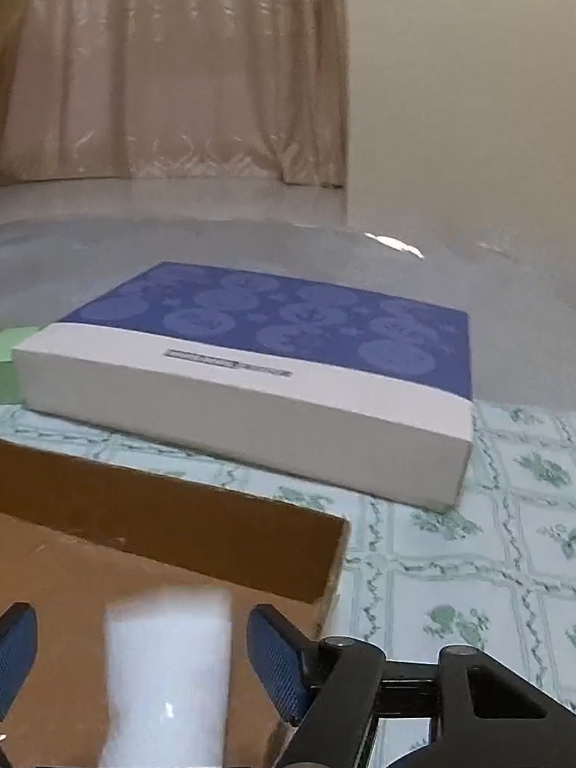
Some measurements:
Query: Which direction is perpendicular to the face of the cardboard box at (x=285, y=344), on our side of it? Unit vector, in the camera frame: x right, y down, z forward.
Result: x=0.07, y=-0.89, z=-0.46
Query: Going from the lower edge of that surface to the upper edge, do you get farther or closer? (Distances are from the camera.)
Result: farther
